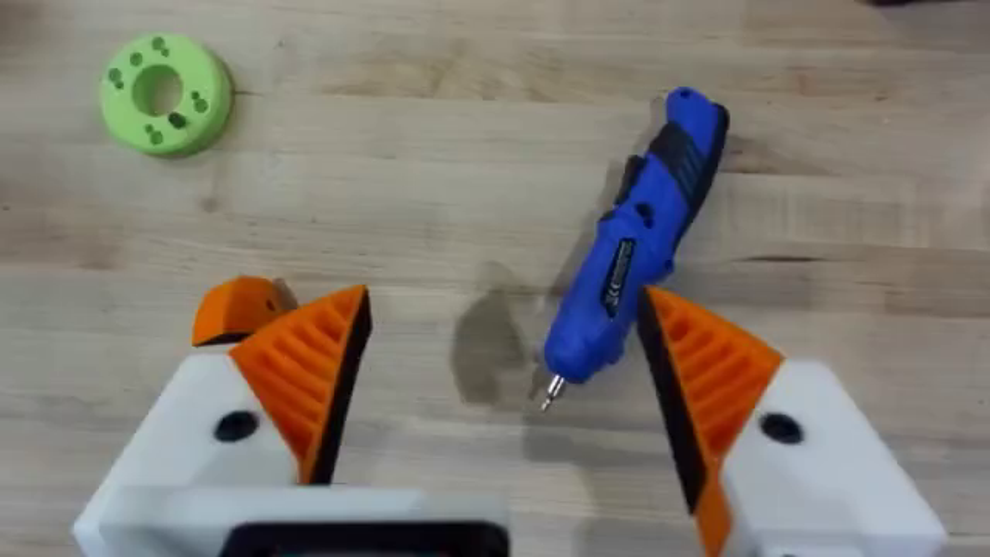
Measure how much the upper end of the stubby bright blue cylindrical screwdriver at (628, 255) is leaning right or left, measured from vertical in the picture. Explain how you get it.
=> Ends: upper (716, 100); lower (547, 398)
Result: 29° right
